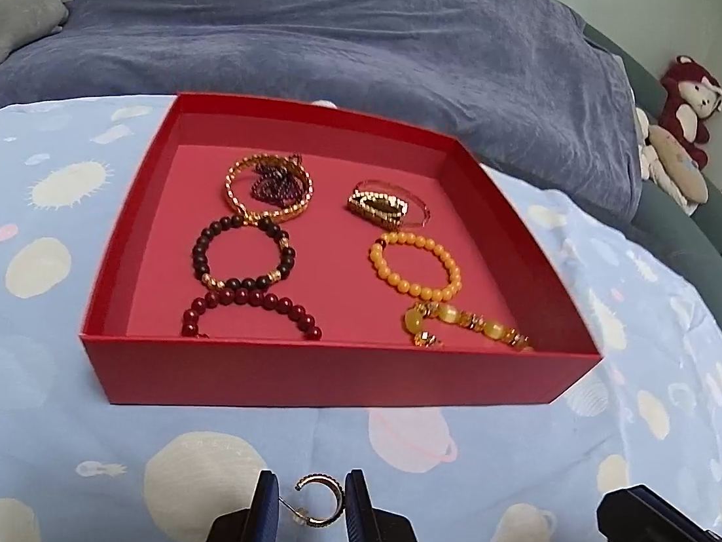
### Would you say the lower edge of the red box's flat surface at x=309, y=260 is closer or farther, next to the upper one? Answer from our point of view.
closer

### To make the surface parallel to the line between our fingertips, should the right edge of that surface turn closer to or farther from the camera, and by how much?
turn it closer to the camera by 11°

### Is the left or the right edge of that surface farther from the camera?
right

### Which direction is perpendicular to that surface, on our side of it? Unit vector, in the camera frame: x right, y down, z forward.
[0.30, -0.71, -0.64]

